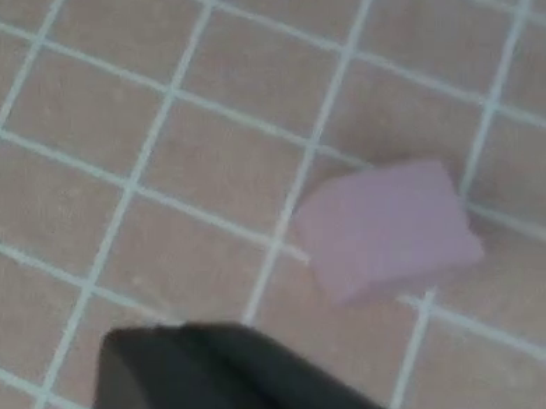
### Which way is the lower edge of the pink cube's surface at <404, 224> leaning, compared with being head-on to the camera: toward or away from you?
Toward.

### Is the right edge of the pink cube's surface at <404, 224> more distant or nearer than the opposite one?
More distant.

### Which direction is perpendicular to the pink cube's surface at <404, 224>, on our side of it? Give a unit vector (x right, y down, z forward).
x=0.28, y=-0.36, z=-0.89

